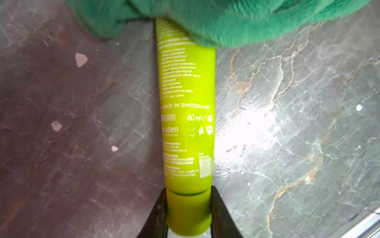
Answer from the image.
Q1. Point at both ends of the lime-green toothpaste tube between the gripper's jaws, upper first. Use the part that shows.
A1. column 184, row 17 and column 192, row 235

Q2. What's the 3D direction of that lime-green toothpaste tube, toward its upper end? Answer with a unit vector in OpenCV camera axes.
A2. (-0.04, -1.00, 0.01)

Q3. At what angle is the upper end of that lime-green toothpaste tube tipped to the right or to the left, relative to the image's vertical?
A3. 2 degrees left

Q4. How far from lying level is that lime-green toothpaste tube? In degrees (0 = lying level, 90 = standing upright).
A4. 7 degrees

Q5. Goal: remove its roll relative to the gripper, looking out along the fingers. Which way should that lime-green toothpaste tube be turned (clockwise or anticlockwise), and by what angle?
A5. Turn it 2 degrees clockwise

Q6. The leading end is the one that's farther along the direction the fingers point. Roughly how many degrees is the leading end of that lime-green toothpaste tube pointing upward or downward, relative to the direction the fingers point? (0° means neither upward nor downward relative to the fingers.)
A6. 62 degrees up

